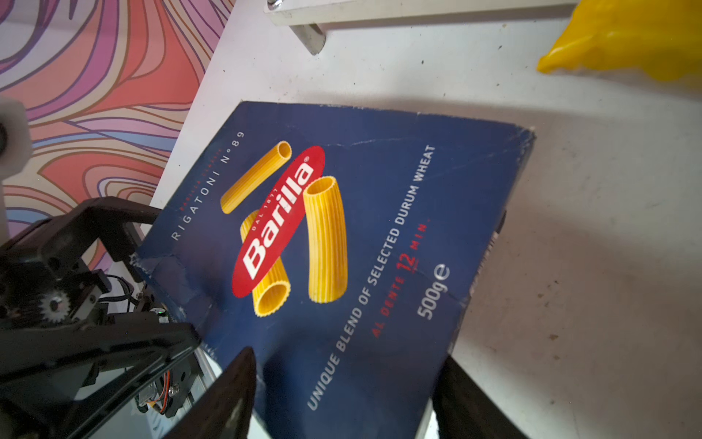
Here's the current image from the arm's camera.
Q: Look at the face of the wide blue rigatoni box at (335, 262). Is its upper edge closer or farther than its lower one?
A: farther
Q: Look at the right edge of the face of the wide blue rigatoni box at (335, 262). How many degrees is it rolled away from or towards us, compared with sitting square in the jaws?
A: 26 degrees towards us
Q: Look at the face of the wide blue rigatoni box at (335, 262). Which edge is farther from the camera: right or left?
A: the left edge
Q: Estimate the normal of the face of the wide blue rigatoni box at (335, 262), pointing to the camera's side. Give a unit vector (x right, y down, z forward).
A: (-0.39, -0.42, -0.82)
